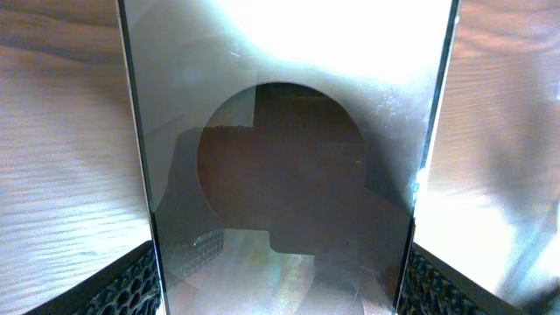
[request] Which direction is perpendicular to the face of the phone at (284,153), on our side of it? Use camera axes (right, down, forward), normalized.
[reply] x=-0.01, y=0.31, z=-0.95
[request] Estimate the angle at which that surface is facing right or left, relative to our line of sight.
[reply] 0°
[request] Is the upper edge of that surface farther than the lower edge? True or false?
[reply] False
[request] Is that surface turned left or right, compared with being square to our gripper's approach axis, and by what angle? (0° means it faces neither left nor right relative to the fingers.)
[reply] 0°
